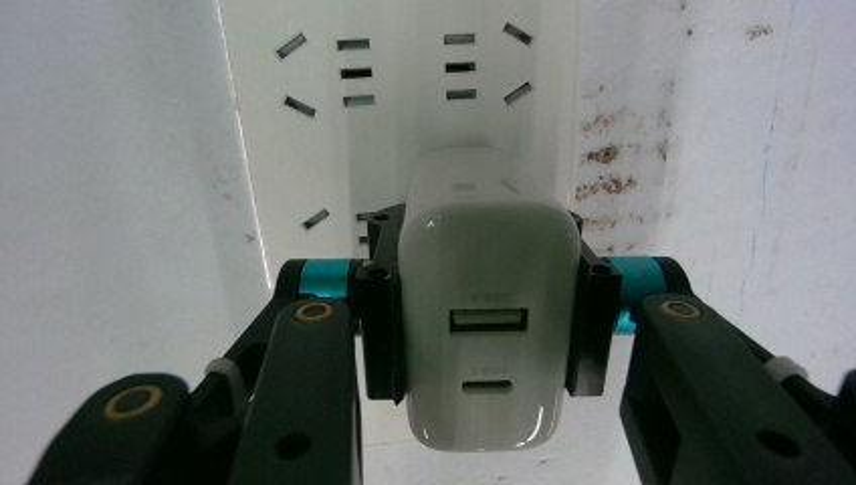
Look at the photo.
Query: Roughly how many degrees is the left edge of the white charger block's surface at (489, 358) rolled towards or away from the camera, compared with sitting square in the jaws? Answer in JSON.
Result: {"direction": "towards", "degrees": 3}
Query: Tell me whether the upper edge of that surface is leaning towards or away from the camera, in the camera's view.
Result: towards
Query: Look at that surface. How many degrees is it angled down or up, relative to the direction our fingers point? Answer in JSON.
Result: {"direction": "down", "degrees": 2}
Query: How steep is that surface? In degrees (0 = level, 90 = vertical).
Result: 2 deg
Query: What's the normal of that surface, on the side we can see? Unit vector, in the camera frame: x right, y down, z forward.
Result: (0.05, 0.34, -0.94)
